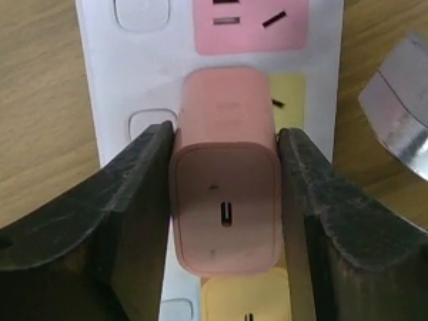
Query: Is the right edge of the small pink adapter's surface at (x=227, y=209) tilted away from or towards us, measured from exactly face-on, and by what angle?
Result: away from us by 3 degrees
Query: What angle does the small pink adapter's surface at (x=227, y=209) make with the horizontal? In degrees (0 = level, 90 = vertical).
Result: 6 degrees
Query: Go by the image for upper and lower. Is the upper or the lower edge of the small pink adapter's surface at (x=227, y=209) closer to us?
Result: the upper edge
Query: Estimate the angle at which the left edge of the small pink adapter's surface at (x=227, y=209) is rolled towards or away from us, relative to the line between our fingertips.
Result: towards us by 4 degrees
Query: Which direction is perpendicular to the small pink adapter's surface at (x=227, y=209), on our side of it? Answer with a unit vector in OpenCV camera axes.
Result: x=0.02, y=0.52, z=-0.85
